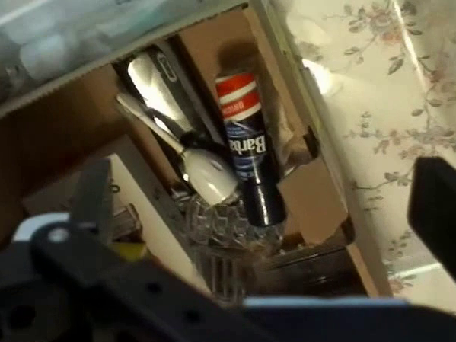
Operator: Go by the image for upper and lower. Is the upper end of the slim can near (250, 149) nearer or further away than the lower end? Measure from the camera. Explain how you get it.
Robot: Ends: upper (232, 73); lower (268, 227)
Axis, lower to upper (right, down, forward): x=-0.22, y=-0.92, z=-0.33
Result: nearer
